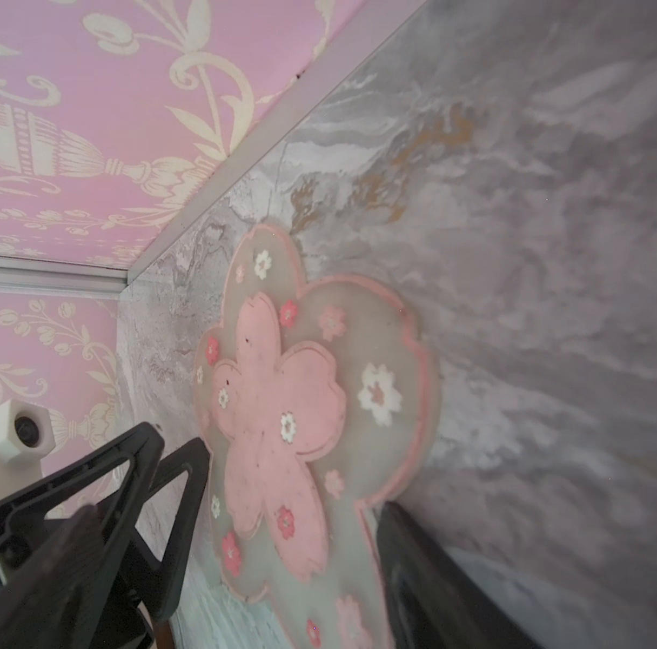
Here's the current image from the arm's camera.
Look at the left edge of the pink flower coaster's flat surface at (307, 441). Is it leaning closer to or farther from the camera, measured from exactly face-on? Farther.
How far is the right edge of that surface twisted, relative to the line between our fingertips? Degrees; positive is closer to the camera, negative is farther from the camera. 63
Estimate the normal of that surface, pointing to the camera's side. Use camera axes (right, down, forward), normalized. (-0.75, -0.04, -0.66)
